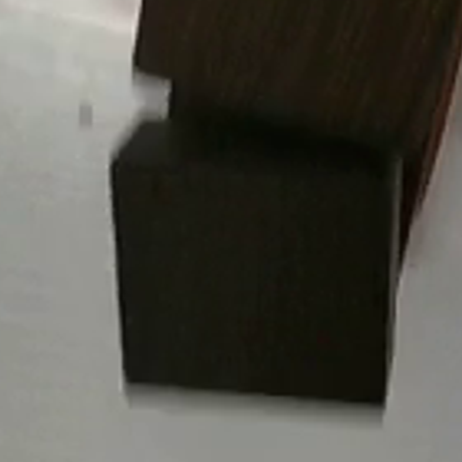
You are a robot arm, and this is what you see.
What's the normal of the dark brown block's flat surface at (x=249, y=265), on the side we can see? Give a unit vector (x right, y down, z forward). (-0.13, 0.43, -0.89)
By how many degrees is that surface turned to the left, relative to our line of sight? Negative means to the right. 7
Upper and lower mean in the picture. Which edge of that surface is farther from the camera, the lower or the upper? lower
